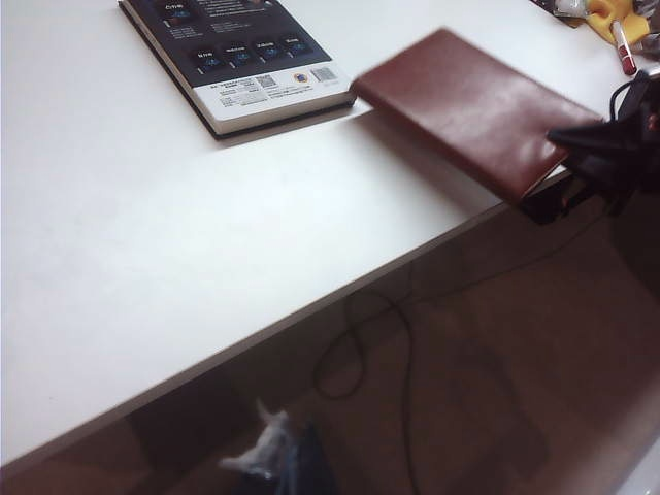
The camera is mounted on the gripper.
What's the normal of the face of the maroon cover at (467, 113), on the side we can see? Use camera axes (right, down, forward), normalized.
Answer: x=0.07, y=-0.53, z=-0.85
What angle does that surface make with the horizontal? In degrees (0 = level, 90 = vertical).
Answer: 10 degrees.
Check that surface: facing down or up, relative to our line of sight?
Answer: Up.
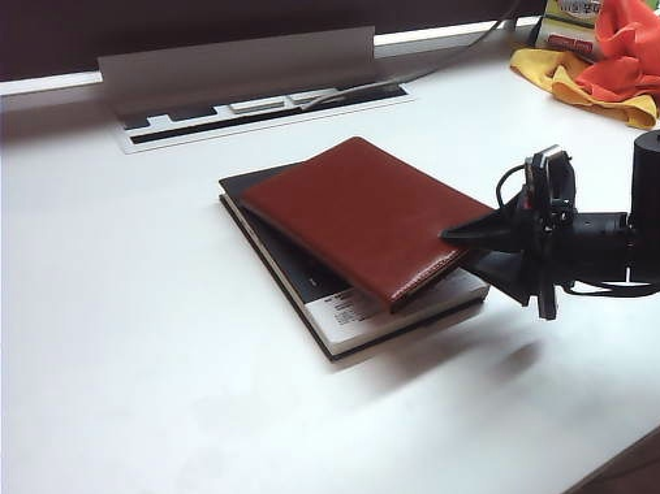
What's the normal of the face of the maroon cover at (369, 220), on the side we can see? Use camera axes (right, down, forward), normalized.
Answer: x=-0.13, y=-0.75, z=-0.65
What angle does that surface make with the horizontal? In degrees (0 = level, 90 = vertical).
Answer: 11 degrees.
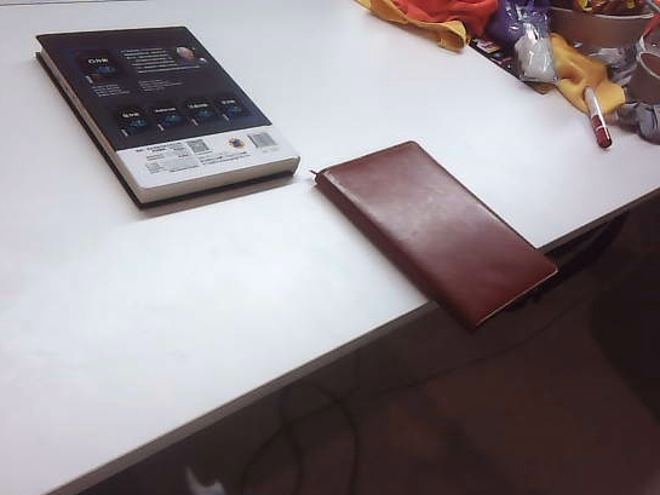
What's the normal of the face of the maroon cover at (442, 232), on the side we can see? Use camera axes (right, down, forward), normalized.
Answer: x=0.31, y=-0.68, z=-0.67
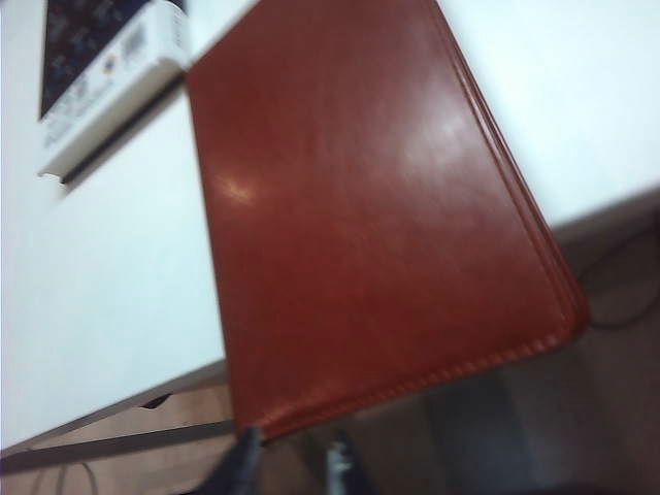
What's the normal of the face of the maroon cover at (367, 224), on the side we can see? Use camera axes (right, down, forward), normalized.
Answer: x=-0.61, y=-0.19, z=-0.77
